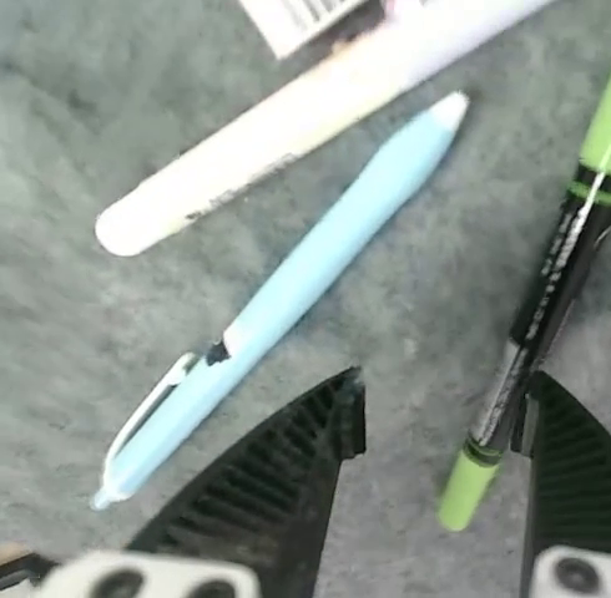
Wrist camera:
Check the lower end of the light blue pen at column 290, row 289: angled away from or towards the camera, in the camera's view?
Away

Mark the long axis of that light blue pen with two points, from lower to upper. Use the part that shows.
column 88, row 504 and column 467, row 98

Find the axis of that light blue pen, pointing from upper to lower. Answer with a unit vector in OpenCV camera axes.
x=-0.60, y=0.64, z=0.48

